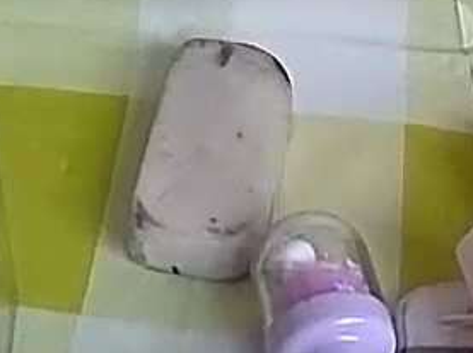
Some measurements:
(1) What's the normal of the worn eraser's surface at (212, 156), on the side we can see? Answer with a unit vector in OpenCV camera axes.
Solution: [0.05, -0.66, -0.75]
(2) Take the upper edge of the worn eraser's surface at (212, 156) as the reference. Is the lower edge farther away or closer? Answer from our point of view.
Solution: Closer.
